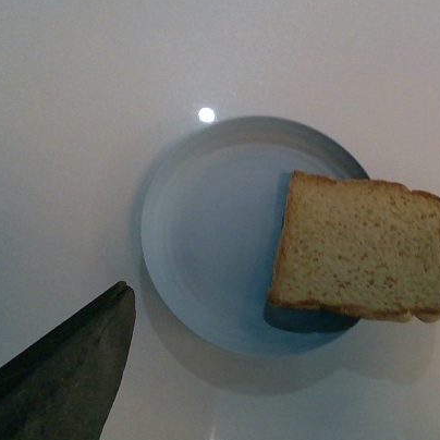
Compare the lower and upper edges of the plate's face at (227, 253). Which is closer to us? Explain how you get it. Normal (right, down, forward): [0.06, -0.36, -0.93]
Result: lower
